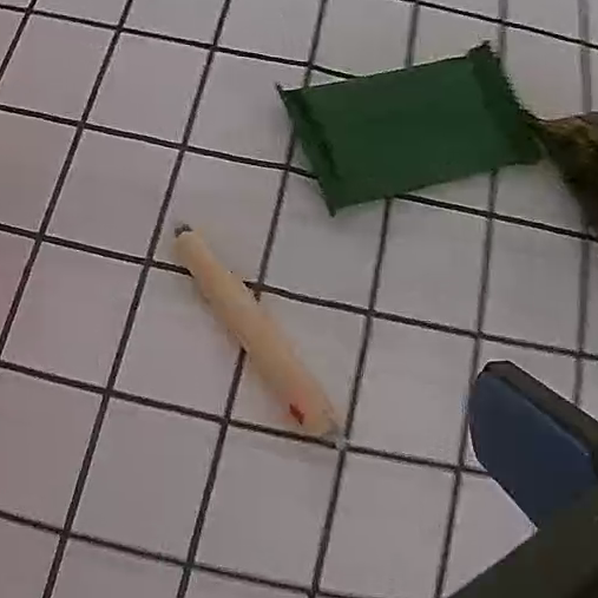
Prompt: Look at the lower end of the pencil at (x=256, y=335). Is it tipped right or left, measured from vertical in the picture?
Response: right

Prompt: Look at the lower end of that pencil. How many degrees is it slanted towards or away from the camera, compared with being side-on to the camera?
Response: 17° towards

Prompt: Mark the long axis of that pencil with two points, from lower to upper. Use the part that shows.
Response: (x=336, y=443) and (x=176, y=226)

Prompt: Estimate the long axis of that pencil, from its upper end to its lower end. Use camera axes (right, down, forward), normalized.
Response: [0.59, 0.76, -0.28]

